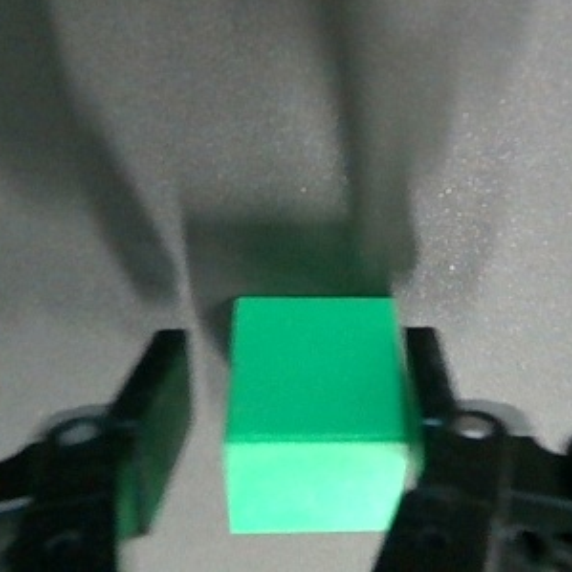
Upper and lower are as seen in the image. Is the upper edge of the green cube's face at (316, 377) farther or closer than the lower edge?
farther

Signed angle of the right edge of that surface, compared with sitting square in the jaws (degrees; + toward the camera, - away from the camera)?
-3

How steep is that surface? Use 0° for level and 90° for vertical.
90°

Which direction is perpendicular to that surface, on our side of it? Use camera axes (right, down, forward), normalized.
x=-0.02, y=-0.67, z=-0.74

